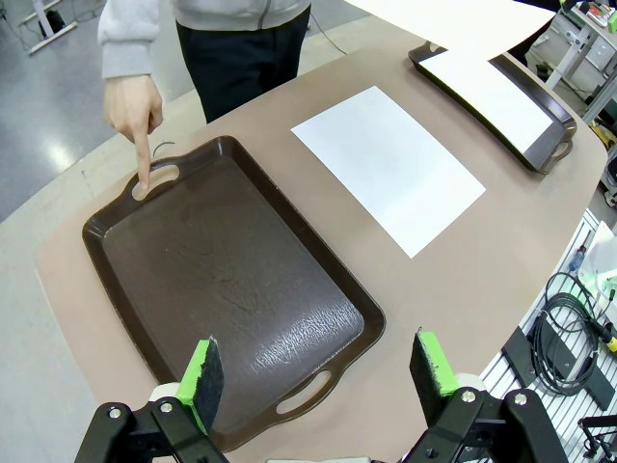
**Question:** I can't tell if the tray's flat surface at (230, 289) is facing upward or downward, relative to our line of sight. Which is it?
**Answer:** Upward.

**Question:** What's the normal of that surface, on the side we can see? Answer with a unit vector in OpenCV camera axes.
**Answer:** x=0.07, y=-0.40, z=-0.91

